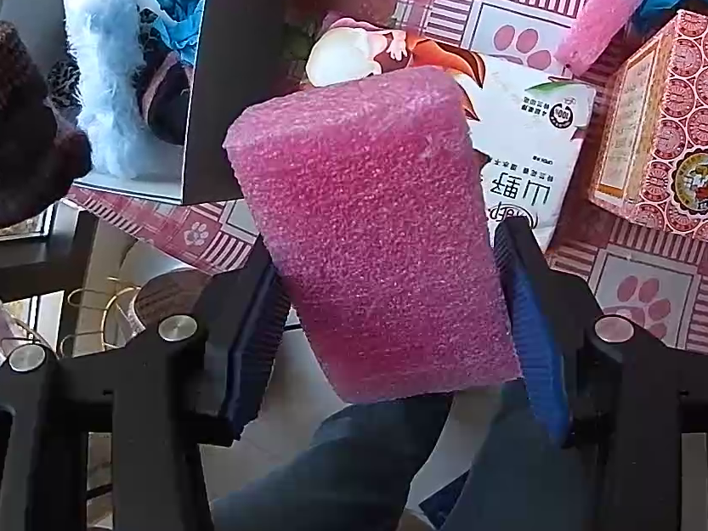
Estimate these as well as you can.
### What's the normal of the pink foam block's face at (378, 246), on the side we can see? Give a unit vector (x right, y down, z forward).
(-0.09, 0.53, -0.84)

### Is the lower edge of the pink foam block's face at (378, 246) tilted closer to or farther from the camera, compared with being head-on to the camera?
farther

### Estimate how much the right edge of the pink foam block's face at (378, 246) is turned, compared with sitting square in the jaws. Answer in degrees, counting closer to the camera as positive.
1

